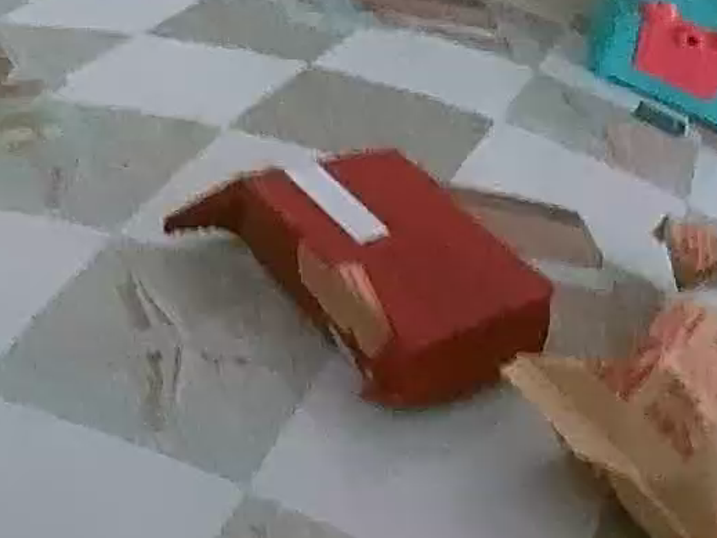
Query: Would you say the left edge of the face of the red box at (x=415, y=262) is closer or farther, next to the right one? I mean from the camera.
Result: closer
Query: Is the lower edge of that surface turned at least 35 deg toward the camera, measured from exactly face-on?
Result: yes
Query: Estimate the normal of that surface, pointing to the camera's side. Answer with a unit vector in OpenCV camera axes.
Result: [0.11, -0.72, -0.69]
